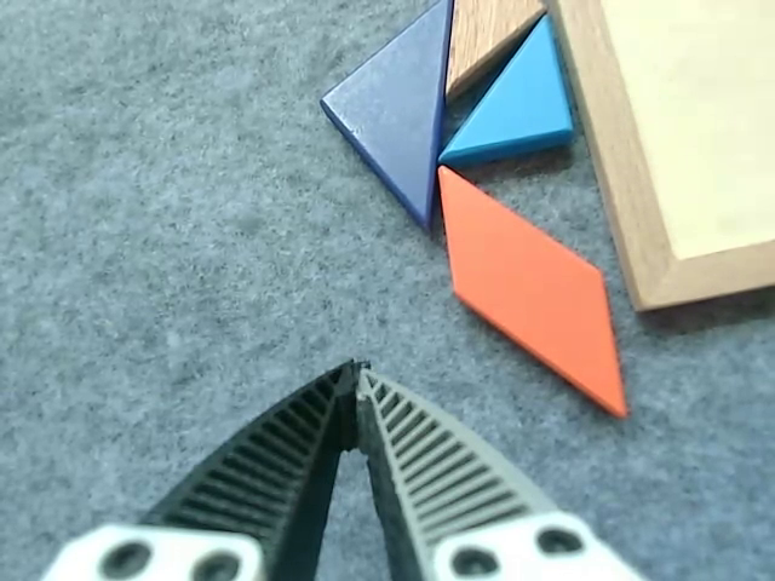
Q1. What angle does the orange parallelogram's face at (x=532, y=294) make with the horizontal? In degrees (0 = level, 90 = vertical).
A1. 0 degrees.

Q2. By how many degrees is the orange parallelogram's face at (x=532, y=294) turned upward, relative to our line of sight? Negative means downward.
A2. 8

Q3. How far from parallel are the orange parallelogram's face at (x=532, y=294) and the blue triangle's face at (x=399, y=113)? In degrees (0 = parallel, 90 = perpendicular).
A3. 1 degree.

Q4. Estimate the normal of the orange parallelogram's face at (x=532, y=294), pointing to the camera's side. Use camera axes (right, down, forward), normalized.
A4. x=-0.21, y=-0.14, z=-0.97

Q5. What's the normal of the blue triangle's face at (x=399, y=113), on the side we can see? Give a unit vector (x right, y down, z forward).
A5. x=-0.20, y=-0.14, z=-0.97

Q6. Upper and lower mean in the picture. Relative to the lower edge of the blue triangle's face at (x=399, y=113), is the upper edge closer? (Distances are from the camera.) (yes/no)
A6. No.

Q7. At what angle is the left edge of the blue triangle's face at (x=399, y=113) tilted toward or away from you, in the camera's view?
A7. Away by 11 degrees.

